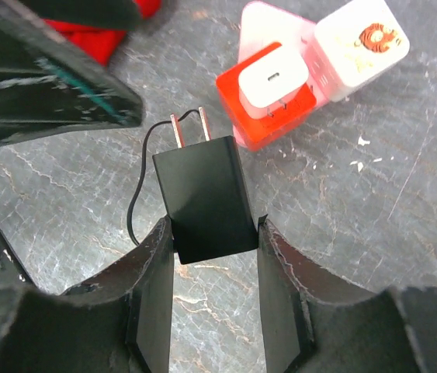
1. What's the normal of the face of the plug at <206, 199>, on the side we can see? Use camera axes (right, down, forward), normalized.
(-0.09, 0.05, -0.99)
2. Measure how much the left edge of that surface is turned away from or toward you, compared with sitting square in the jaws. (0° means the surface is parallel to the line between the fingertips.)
4 degrees away
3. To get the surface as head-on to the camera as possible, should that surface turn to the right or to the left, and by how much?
turn it 7 degrees right
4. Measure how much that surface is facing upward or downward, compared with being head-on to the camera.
5 degrees down
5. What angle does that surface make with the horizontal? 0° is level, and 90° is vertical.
15 degrees
